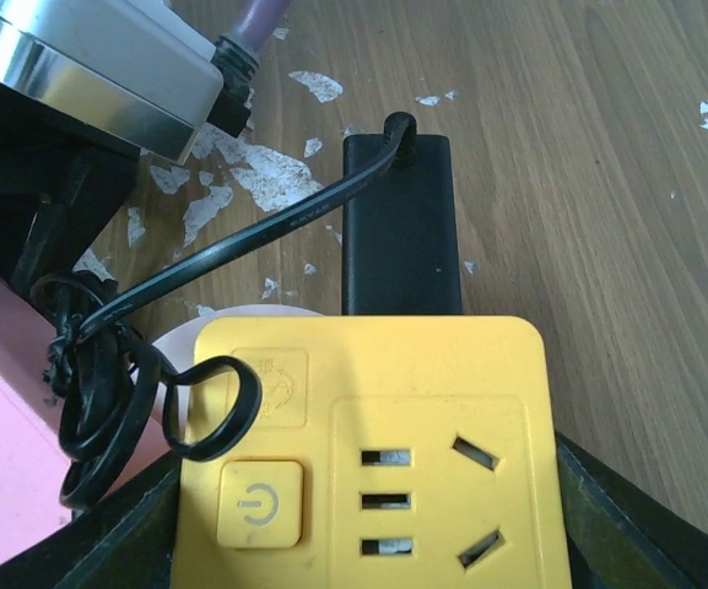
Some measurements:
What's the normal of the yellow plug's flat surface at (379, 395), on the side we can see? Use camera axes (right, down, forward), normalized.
[0.00, -0.29, -0.96]
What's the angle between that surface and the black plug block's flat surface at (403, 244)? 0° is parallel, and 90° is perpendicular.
1°.
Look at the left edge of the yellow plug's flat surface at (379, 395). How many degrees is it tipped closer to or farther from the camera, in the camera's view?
3° closer to the camera.
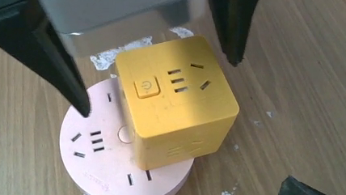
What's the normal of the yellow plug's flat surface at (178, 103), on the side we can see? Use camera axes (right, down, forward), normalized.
[0.08, -0.48, -0.87]
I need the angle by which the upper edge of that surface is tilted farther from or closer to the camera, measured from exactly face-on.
28° farther from the camera.
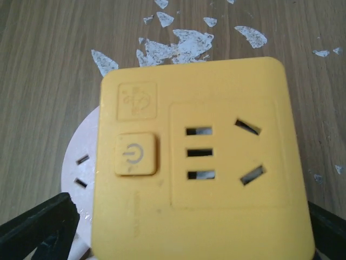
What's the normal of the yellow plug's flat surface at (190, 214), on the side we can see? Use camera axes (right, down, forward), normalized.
[-0.12, -0.24, -0.96]
